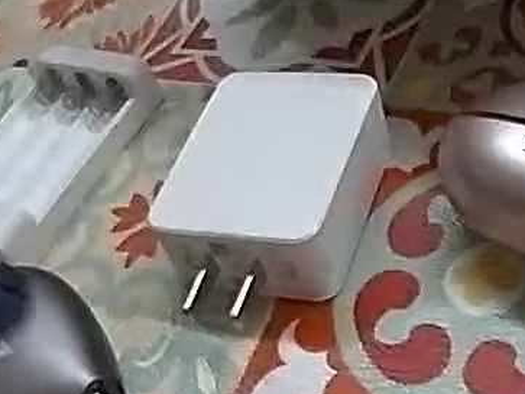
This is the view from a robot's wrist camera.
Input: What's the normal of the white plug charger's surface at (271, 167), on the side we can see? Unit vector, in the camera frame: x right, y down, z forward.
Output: [-0.28, -0.65, -0.71]
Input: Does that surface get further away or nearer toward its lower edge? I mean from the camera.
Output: Nearer
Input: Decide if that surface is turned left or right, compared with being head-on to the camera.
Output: Left
